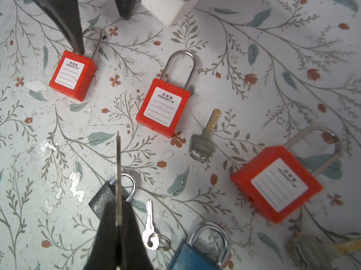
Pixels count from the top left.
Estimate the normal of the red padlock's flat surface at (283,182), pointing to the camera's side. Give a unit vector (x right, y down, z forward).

x=0.13, y=-0.10, z=-0.99

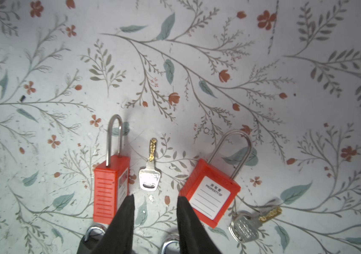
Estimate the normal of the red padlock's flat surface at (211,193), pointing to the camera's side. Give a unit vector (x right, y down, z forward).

x=0.05, y=0.09, z=-0.99

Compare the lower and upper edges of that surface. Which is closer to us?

Upper

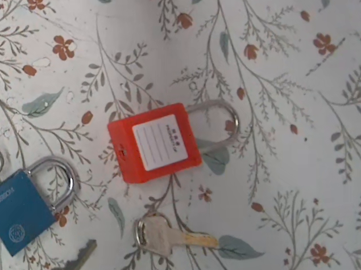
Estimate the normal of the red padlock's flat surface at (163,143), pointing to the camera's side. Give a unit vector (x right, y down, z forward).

x=0.55, y=-0.08, z=-0.83

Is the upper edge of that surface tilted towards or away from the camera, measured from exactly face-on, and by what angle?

4 degrees away

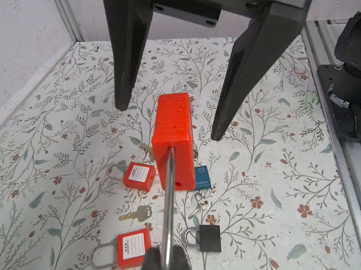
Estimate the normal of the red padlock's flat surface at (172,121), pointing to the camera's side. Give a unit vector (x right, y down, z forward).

x=-0.06, y=-0.77, z=-0.64

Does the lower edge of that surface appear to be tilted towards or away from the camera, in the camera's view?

Towards

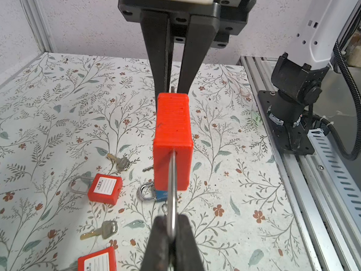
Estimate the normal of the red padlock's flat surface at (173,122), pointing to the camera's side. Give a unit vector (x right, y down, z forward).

x=0.04, y=-0.68, z=-0.73

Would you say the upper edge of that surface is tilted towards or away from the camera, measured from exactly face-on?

Away

